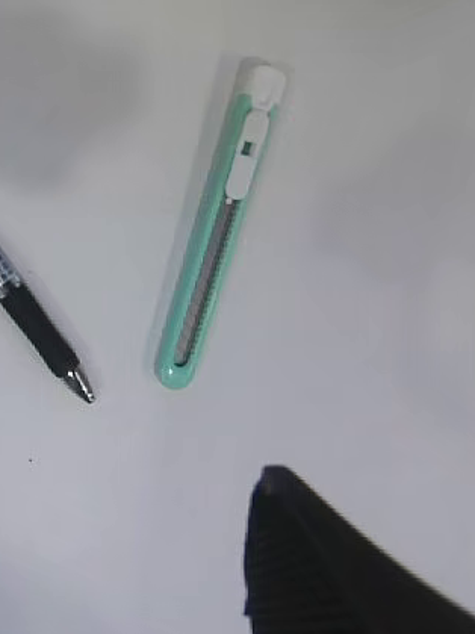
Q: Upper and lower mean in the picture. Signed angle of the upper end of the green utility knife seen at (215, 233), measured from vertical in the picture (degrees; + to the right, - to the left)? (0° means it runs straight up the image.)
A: 18
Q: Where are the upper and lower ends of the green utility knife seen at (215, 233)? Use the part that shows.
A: (269, 65) and (166, 386)
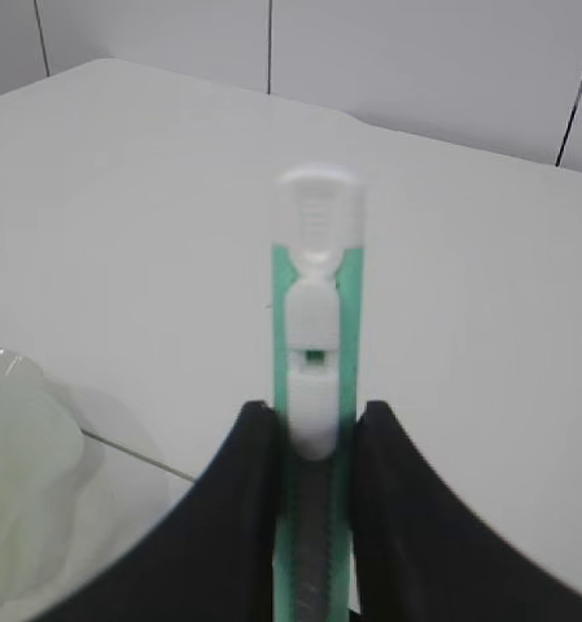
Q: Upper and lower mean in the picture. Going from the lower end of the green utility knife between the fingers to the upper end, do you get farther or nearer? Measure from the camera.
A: nearer
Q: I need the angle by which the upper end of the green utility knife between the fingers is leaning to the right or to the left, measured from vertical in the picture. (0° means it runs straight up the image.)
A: 1° right
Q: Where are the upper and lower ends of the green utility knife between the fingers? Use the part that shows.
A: (320, 165) and (311, 621)
